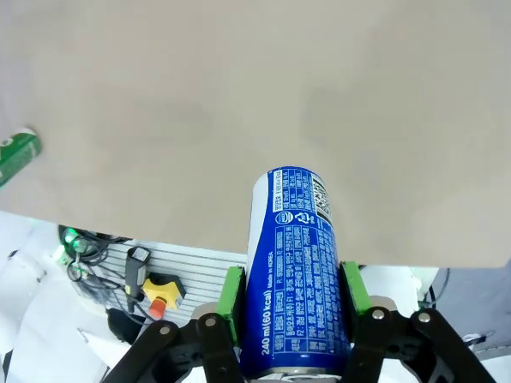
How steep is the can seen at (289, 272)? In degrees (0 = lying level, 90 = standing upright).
83 degrees
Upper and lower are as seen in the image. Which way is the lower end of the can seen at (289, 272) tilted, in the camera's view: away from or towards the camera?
towards the camera
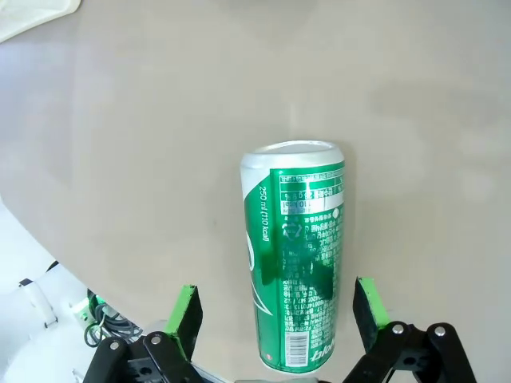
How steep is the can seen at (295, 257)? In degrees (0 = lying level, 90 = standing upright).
2 degrees
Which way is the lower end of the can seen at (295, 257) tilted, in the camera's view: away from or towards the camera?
away from the camera
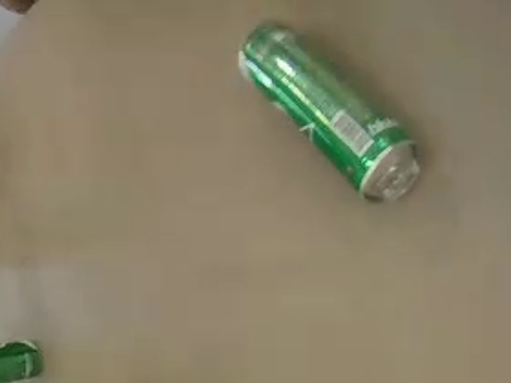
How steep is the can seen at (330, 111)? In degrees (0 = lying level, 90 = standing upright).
2 degrees
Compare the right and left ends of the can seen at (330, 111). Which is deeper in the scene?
the left end
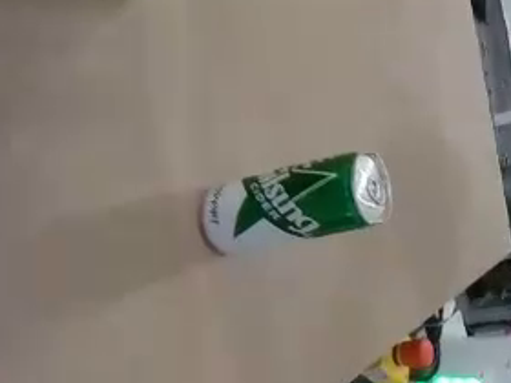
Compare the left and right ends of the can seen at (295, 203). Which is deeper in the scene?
the left end
